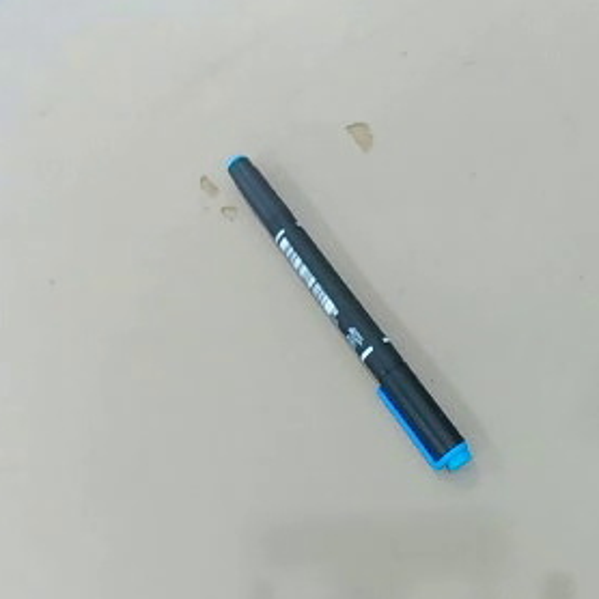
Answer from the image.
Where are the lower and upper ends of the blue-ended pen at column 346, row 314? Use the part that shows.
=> column 458, row 469 and column 233, row 158
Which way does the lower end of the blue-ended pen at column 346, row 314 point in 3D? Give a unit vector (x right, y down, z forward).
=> x=0.53, y=0.75, z=-0.38
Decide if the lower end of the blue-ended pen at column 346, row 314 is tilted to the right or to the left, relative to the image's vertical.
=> right
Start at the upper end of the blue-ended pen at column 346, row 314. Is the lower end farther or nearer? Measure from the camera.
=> nearer
